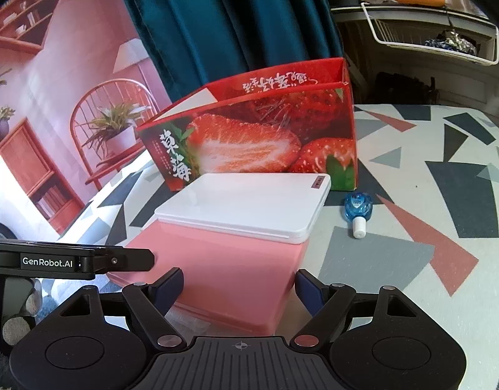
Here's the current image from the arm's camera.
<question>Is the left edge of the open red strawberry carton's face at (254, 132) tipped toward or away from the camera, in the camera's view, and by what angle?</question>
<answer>away from the camera by 22°</answer>
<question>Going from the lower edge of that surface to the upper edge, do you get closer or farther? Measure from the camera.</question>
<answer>closer</answer>
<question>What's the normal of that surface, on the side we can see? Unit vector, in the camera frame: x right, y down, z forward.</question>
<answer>x=-0.36, y=0.63, z=-0.69</answer>
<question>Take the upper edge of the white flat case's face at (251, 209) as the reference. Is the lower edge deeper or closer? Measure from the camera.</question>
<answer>closer</answer>
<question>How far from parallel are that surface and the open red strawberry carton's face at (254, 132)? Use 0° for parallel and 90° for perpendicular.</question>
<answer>81°</answer>
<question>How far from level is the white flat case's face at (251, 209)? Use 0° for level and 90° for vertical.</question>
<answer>9°</answer>
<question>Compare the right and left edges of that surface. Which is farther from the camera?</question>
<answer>the left edge</answer>
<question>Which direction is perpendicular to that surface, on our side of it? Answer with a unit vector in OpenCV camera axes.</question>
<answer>x=-0.21, y=-0.86, z=-0.46</answer>
